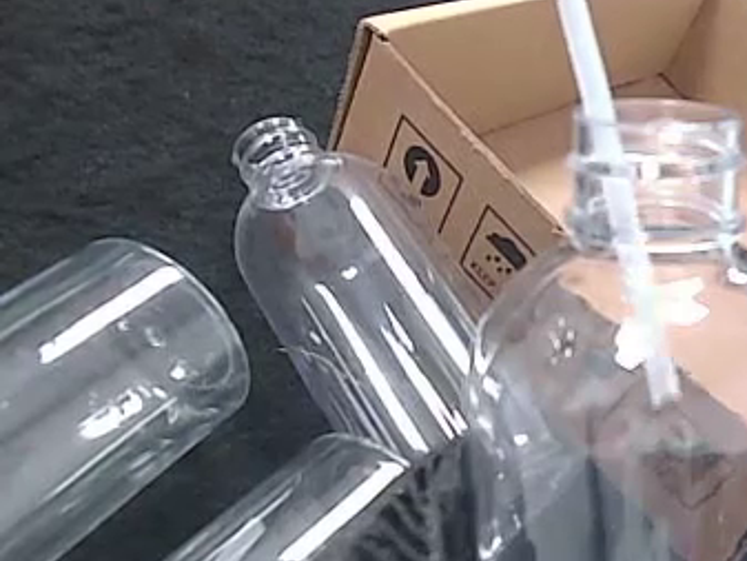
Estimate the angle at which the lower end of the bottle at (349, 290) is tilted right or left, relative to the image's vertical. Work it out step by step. Ends: lower (436, 450); upper (257, 122)
Result: right by 29 degrees
